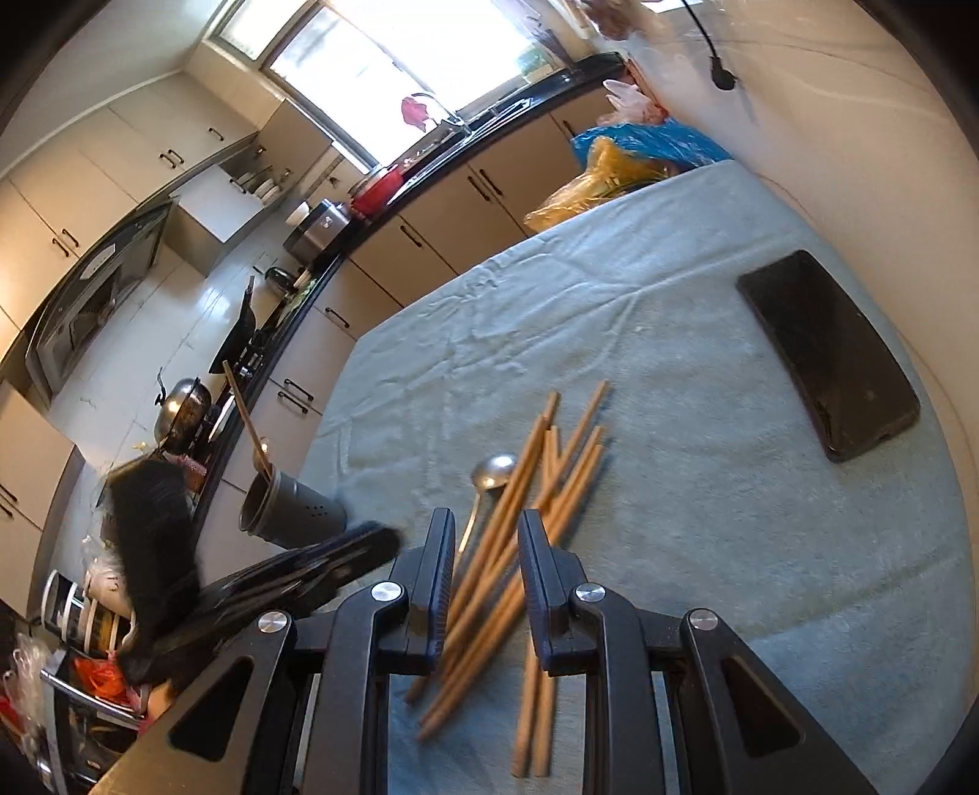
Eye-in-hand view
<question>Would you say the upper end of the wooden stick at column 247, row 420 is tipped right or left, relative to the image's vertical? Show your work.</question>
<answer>Ends: upper column 225, row 360; lower column 273, row 479
Result: Left.</answer>
